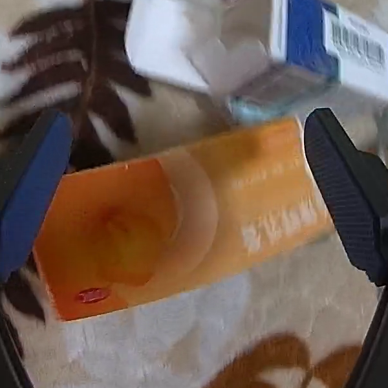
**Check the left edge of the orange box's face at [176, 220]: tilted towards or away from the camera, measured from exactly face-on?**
towards the camera

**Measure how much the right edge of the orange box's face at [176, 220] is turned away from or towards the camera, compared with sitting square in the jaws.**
away from the camera by 17 deg

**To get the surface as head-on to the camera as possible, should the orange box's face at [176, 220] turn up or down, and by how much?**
turn it up by 3 deg

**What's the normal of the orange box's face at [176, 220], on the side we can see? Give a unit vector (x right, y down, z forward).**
[0.32, -0.01, -0.95]

